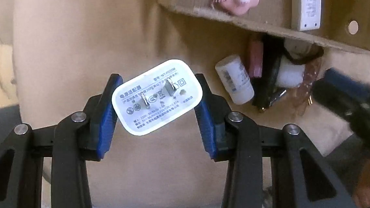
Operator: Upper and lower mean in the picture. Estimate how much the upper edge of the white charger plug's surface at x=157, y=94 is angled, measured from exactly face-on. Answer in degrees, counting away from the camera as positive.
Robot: 7
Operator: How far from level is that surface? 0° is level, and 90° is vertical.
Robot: 15°
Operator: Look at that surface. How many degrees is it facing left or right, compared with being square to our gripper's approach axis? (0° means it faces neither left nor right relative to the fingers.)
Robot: 2° right
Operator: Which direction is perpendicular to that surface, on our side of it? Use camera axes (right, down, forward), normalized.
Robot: x=0.18, y=-0.07, z=-0.98
